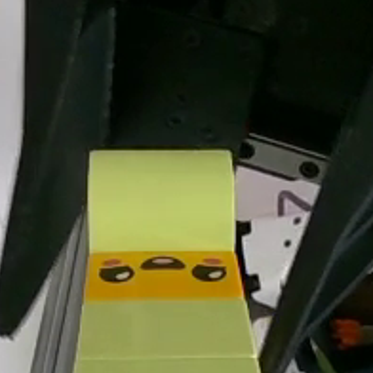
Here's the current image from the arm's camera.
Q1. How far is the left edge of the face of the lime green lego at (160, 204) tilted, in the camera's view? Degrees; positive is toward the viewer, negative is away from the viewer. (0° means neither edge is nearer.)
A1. 1

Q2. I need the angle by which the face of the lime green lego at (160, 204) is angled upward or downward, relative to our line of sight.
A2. 27 deg up.

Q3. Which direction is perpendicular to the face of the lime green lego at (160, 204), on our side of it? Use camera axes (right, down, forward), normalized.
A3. [0.04, -0.48, -0.88]

